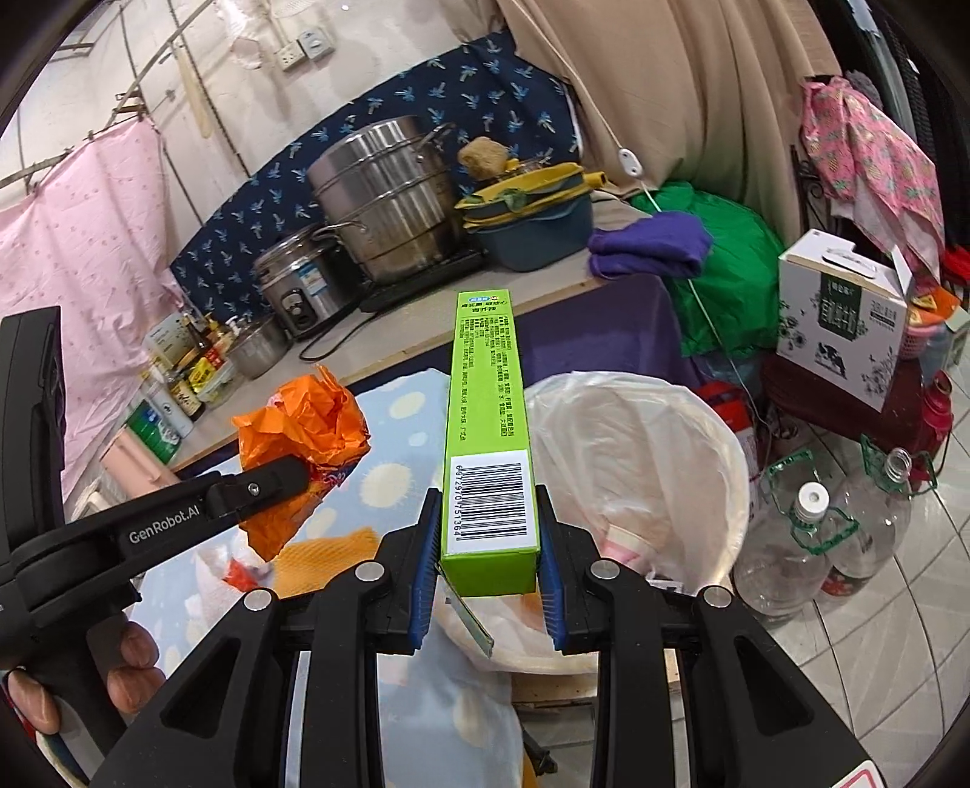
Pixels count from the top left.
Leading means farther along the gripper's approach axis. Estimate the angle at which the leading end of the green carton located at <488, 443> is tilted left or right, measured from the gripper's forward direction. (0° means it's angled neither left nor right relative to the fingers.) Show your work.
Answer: Ends: upper <485, 290>; lower <490, 596>
Axis, lower to upper (right, down, forward): [-0.01, -0.67, 0.74]
Fingers: [0.00, -0.22, 0.98]
Result: Left by 1°
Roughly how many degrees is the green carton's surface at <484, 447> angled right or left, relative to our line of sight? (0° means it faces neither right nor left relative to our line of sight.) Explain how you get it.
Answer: Normal (right, down, forward): [-0.10, -0.73, -0.67]
Result: Left by 8°
